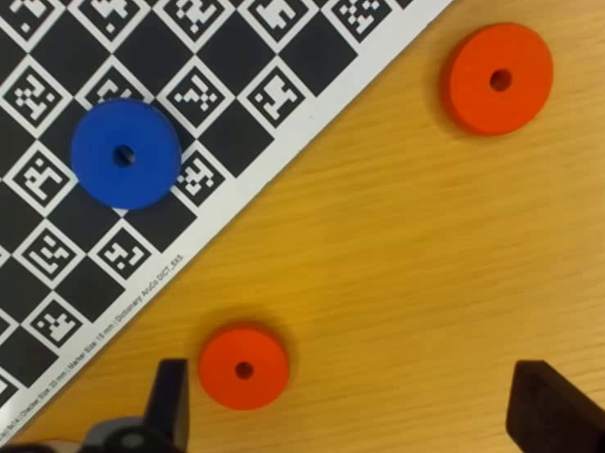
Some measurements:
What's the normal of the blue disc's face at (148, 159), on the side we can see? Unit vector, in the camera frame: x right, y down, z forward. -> [0.14, 0.21, -0.97]
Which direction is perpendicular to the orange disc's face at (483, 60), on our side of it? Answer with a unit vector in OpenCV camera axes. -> [0.09, 0.16, -0.98]
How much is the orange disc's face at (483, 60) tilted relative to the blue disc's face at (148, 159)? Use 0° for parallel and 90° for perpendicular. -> 4 degrees
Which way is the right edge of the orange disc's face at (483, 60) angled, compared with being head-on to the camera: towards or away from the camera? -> away from the camera
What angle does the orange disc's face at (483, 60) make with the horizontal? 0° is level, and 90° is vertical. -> 4 degrees
